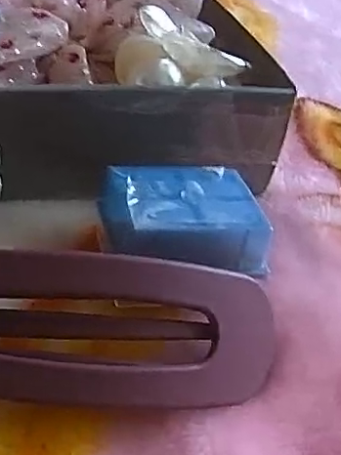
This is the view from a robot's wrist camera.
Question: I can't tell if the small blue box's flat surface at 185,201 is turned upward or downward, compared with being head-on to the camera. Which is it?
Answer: up

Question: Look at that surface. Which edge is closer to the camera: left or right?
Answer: left

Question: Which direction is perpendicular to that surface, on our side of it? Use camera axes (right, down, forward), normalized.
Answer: [0.22, -0.78, -0.59]

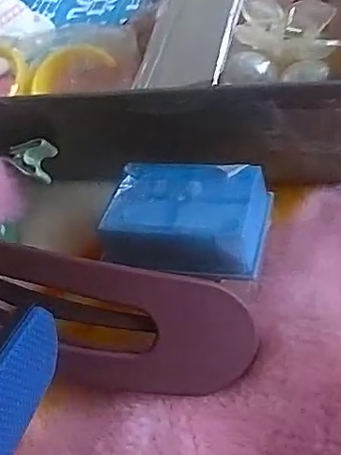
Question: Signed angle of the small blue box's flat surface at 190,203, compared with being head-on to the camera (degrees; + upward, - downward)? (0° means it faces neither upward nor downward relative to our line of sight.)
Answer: 45

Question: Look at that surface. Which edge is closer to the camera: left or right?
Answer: right

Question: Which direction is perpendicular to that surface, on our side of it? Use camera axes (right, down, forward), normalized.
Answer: [-0.20, -0.66, -0.72]

